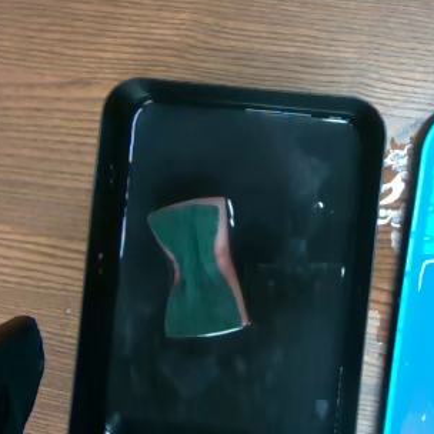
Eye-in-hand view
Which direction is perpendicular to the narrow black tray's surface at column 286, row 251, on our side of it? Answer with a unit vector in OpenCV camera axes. [-0.17, 0.05, -0.98]
